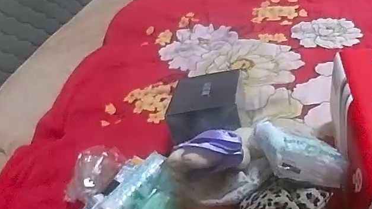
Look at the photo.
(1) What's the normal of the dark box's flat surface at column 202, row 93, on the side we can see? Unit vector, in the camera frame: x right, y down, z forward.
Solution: (-0.29, -0.82, -0.50)
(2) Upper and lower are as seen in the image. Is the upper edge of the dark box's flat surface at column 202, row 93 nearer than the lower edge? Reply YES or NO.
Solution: NO
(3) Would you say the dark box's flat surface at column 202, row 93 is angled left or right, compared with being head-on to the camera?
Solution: Left
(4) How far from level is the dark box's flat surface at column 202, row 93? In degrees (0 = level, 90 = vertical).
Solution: 3°
